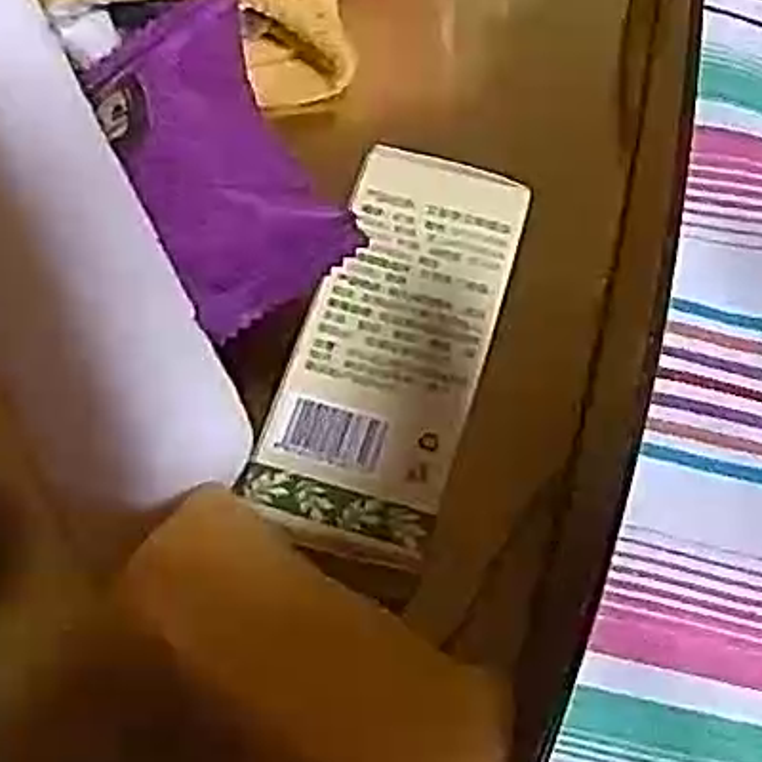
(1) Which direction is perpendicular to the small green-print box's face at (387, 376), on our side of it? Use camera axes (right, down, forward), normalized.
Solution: x=0.05, y=-0.33, z=-0.94
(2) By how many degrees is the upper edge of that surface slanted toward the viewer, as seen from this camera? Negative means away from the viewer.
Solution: -20
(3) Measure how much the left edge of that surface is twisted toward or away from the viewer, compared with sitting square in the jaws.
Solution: 0 degrees
